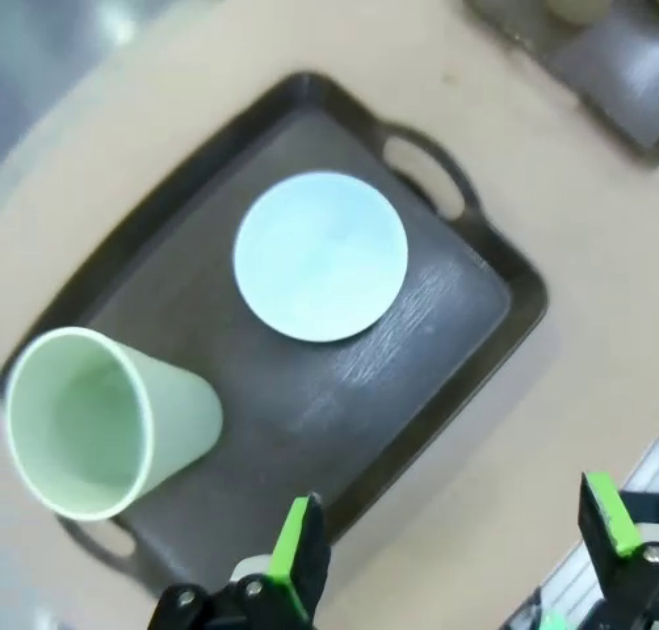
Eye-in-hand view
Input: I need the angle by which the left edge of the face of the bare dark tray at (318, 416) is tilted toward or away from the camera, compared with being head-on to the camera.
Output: away by 4°
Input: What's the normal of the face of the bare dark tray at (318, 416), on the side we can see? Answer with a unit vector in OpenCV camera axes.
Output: x=-0.04, y=-0.15, z=-0.99
